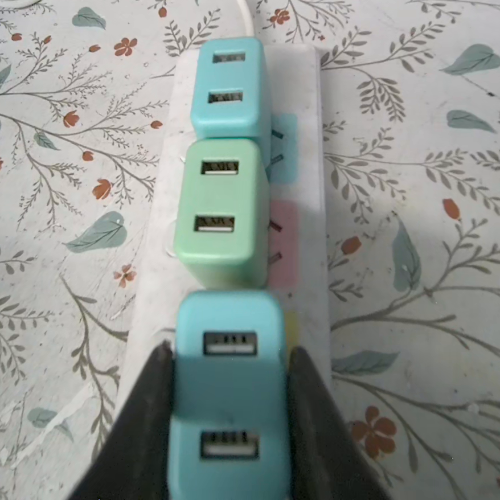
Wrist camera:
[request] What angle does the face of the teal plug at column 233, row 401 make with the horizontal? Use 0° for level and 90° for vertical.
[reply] 11°
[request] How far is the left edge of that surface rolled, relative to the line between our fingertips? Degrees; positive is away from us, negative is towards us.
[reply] 0
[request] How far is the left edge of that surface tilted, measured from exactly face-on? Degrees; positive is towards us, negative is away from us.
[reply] 1
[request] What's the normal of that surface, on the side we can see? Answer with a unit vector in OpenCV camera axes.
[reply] [0.06, -0.20, -0.98]
